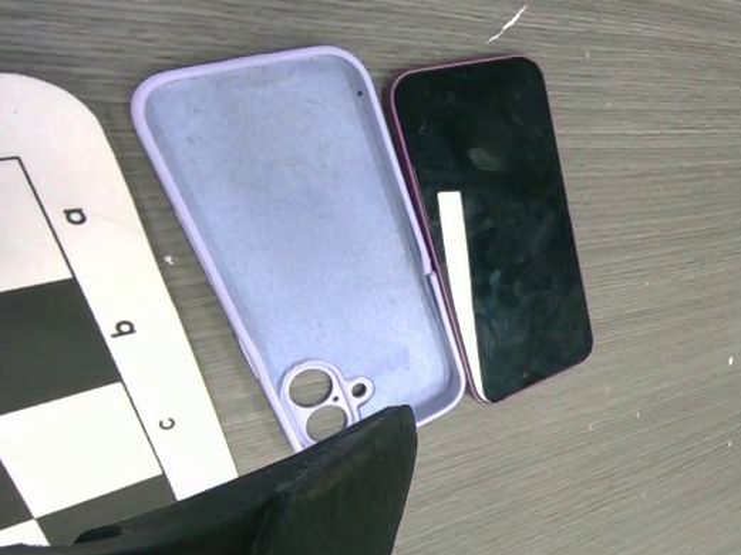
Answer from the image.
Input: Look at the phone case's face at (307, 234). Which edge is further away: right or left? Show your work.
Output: Normal (right, down, forward): [0.28, 0.16, -0.95]
Result: the right edge
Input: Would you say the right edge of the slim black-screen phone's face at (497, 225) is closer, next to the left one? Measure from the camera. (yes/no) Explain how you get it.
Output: Normal (right, down, forward): [0.28, 0.14, -0.95]
Result: no
